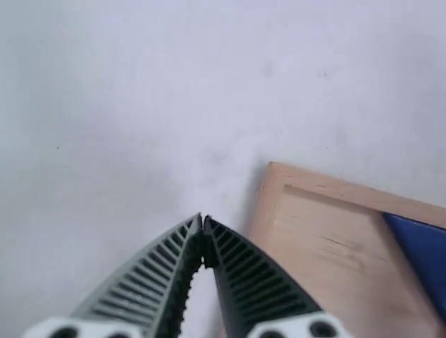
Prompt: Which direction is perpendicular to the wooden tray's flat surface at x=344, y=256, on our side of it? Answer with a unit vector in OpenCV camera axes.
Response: x=-0.04, y=-0.06, z=-1.00

